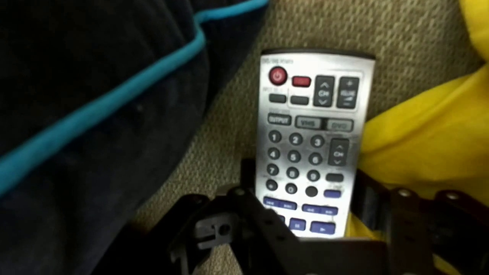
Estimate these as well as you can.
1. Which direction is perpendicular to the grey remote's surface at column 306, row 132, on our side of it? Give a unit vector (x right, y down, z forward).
x=-0.22, y=0.30, z=-0.93
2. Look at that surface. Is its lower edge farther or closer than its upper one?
farther
